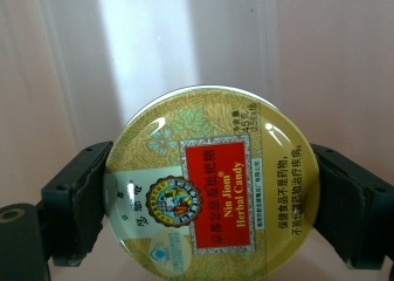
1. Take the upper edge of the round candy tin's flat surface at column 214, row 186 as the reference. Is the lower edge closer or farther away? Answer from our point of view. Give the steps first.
Normal (right, down, forward): x=0.04, y=0.22, z=-0.98
Result: farther away
